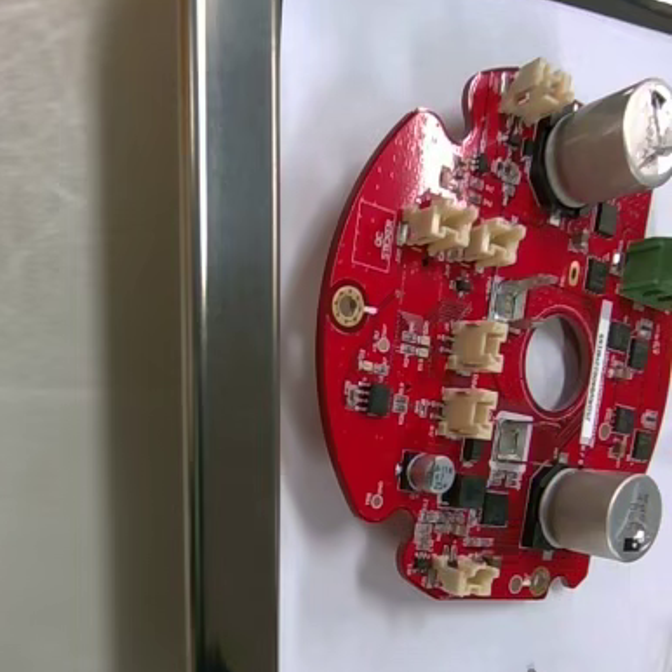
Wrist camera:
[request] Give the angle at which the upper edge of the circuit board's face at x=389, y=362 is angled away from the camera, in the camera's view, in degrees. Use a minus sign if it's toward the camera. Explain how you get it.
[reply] Normal (right, down, forward): [0.54, -0.08, -0.84]
Result: 3
